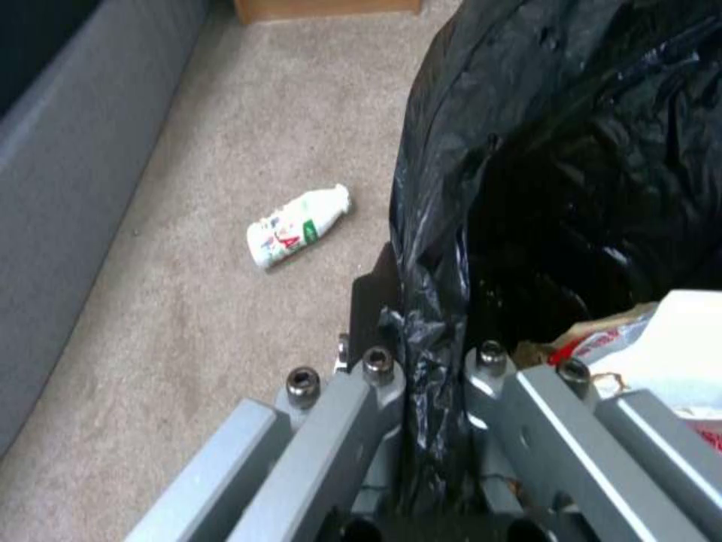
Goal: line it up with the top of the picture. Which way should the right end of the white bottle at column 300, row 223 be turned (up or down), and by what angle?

turn it 32 deg down

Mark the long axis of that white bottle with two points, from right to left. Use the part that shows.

column 348, row 193 and column 251, row 253

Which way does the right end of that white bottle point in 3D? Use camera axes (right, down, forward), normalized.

[0.88, -0.44, 0.18]

